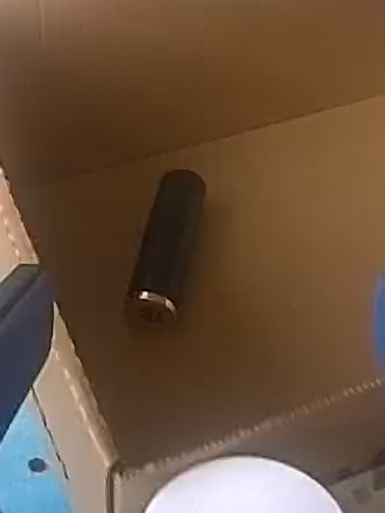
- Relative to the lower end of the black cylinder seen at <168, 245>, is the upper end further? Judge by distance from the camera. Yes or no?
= Yes.
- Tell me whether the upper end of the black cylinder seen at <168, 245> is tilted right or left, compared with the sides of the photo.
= Right.
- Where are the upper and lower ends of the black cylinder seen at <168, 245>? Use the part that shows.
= <186, 169> and <149, 321>
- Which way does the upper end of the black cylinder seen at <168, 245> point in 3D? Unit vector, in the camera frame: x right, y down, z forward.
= (0.16, -0.74, 0.66)
